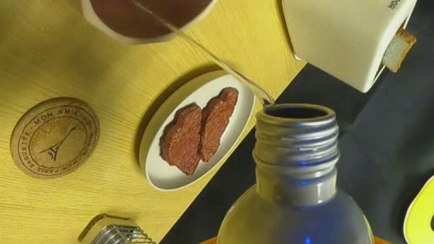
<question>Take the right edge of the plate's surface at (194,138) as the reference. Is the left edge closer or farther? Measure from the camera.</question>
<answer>Closer.</answer>
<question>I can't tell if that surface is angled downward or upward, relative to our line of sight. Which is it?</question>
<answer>Down.</answer>
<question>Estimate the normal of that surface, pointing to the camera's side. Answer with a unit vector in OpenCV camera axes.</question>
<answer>x=0.73, y=0.48, z=-0.48</answer>
